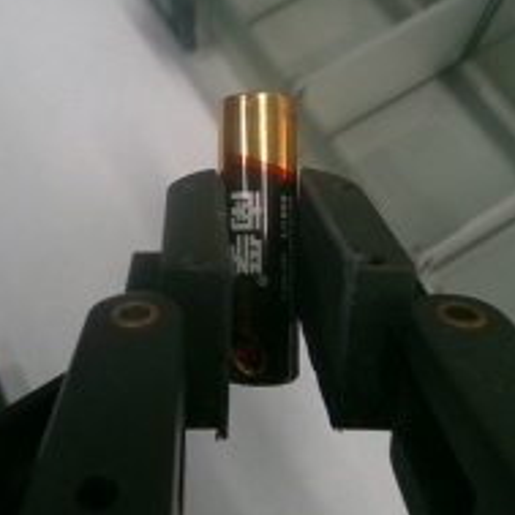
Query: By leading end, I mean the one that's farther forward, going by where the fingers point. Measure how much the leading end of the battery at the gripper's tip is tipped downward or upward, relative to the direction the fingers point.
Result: up by 63 degrees
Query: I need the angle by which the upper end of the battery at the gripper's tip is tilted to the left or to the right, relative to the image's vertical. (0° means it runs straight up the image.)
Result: left by 1 degree
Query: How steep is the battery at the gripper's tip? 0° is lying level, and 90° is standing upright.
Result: 10 degrees
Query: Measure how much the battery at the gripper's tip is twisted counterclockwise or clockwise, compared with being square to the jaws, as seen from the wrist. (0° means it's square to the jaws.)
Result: CCW by 1 degree
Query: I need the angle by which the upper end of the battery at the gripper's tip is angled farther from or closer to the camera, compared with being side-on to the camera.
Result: farther by 5 degrees
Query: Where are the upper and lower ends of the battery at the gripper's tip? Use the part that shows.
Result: (258, 93) and (263, 383)
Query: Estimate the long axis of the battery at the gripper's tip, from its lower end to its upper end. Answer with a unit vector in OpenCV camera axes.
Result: [-0.01, -1.00, 0.05]
